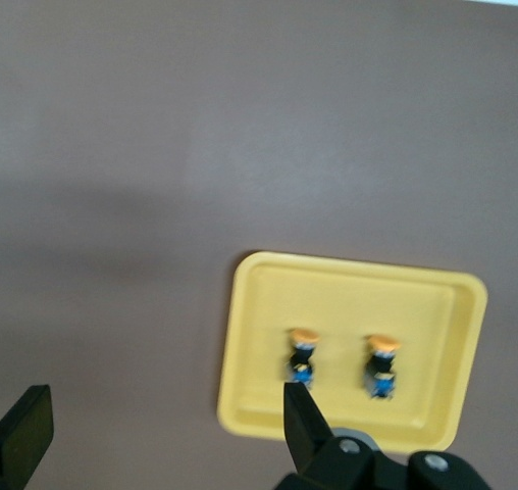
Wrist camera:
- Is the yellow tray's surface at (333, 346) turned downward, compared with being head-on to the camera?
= yes
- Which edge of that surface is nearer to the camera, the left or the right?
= left
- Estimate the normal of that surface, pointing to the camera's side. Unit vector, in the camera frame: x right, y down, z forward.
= [0.13, 0.16, -0.98]
